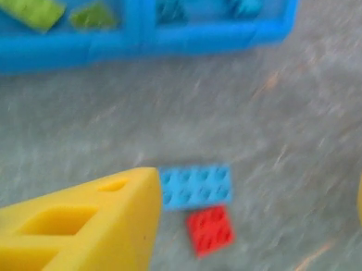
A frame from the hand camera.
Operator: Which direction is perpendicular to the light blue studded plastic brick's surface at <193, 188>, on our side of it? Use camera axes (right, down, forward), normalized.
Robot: [0.16, -0.22, -0.96]
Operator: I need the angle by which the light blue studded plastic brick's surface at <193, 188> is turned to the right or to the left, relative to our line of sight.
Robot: to the right by 11 degrees
